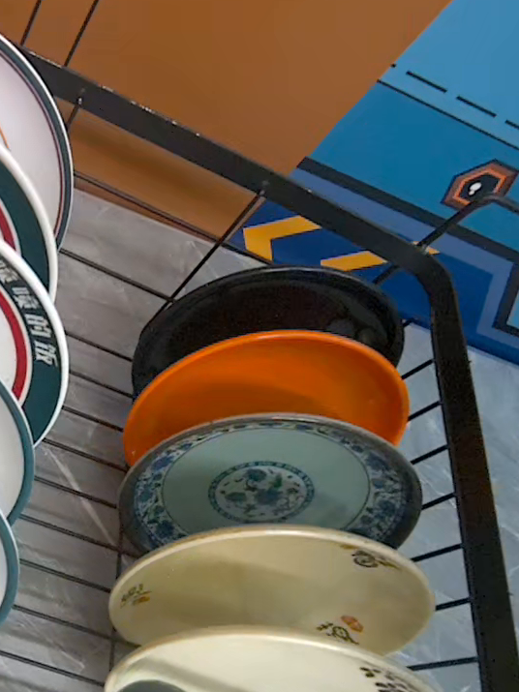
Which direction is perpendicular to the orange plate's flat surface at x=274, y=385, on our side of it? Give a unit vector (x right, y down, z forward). (0.17, 0.60, -0.78)
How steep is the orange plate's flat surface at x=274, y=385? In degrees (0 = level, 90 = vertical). 74°
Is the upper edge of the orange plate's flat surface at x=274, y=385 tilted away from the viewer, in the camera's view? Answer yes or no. no
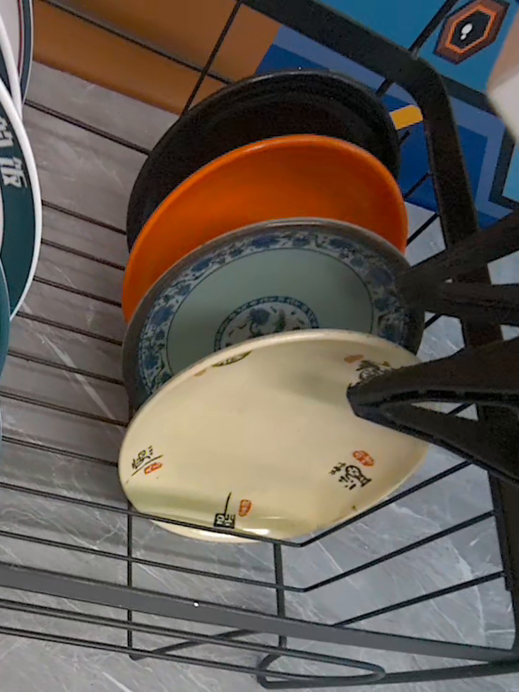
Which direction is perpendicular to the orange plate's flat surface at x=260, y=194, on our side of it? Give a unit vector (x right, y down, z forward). (0.21, 0.58, -0.78)
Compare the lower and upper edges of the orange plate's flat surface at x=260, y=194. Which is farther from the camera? lower
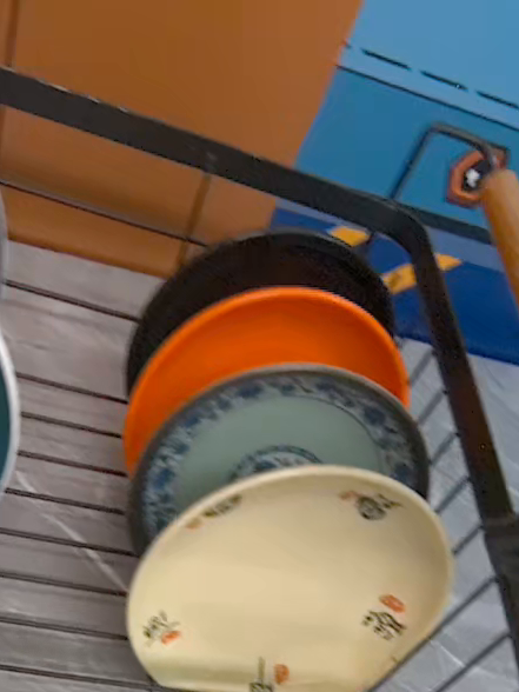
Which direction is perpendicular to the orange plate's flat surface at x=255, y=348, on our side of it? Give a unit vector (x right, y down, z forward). (0.18, 0.41, -0.89)
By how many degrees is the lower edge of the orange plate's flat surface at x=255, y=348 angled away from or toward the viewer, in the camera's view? away by 25°
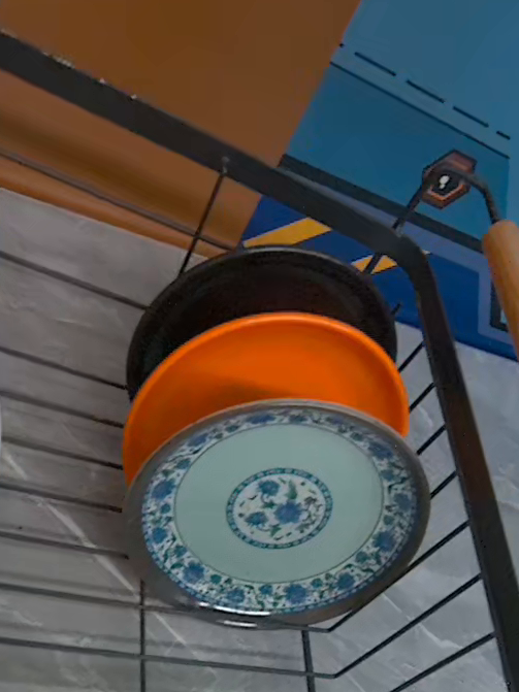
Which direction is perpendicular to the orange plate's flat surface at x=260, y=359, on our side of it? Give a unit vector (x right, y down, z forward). (0.19, 0.39, -0.90)
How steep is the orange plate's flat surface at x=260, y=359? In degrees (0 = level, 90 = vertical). 68°
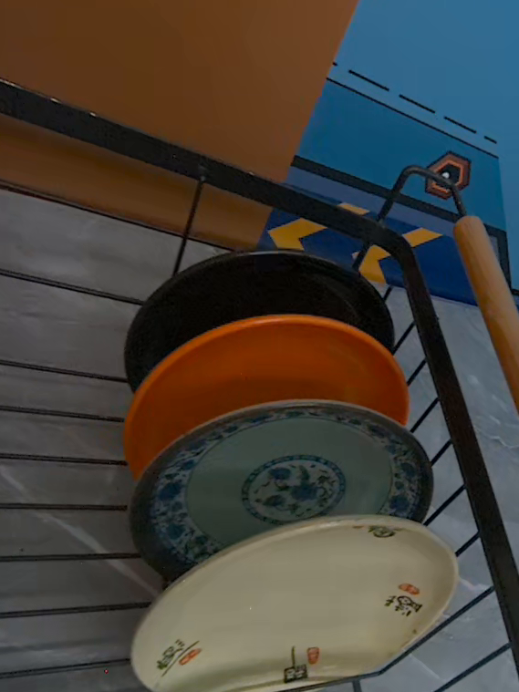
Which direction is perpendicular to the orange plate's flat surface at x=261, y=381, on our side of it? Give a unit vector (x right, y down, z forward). (0.14, 0.58, -0.81)
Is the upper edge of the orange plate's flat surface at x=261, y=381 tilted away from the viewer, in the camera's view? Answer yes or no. no
